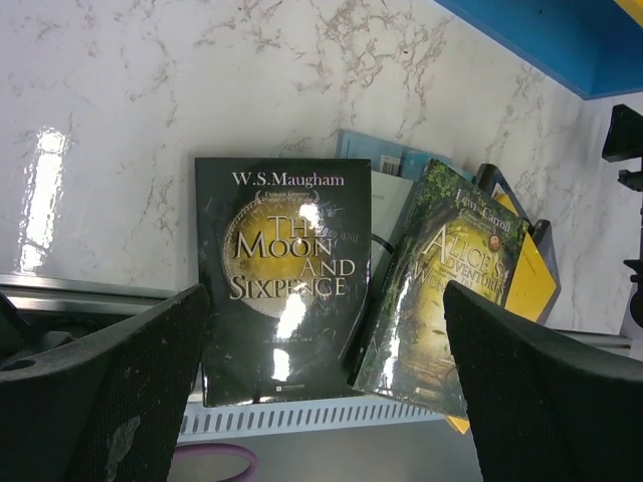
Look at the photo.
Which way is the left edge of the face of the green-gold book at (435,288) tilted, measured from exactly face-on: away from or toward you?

toward

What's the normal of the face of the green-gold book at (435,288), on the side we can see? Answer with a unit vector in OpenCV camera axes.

x=0.45, y=0.01, z=-0.89

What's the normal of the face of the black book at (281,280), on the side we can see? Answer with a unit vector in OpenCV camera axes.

x=0.16, y=0.06, z=-0.98

